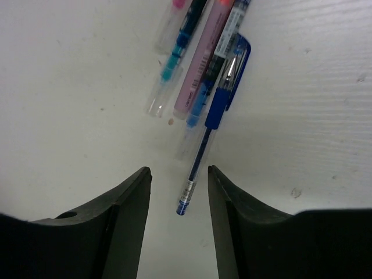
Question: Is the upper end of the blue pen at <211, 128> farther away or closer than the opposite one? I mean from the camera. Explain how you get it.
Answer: Ends: upper <246, 37>; lower <178, 214>
Axis, lower to upper (right, down, forward): x=0.29, y=-0.86, z=-0.42
Result: closer

